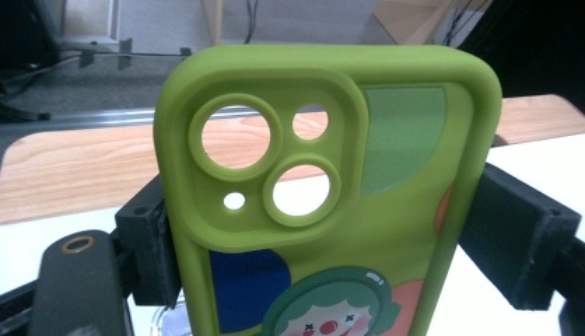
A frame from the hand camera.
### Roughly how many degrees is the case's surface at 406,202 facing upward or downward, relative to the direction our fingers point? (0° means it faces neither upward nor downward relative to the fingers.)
8 degrees downward

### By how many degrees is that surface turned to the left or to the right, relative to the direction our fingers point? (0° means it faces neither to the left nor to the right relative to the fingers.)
12 degrees to the right

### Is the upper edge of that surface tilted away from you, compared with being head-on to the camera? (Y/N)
N

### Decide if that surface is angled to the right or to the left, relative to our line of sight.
to the right

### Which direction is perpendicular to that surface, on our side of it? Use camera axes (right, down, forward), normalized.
x=0.20, y=0.42, z=-0.88

